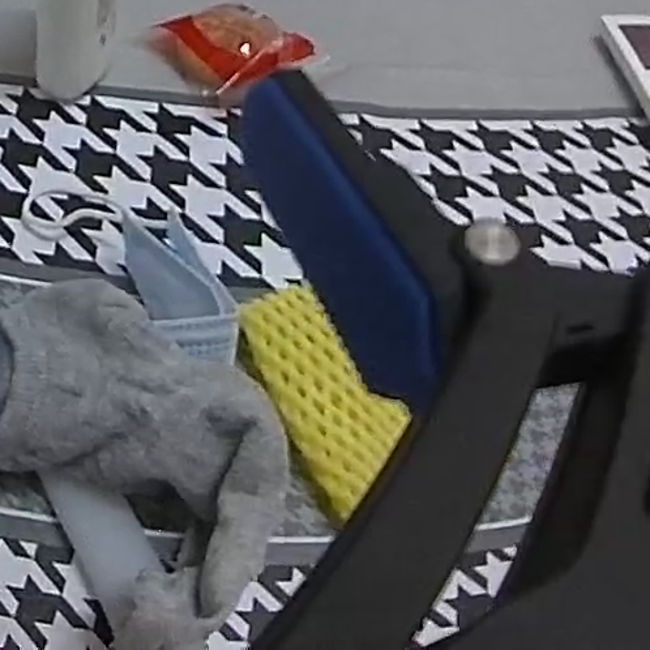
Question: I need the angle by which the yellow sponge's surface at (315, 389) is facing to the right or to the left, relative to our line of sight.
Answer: 19 degrees to the right.

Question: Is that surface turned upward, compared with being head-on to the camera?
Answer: Yes.

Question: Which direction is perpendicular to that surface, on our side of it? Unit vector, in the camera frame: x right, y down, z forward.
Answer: [0.28, -0.51, -0.82]

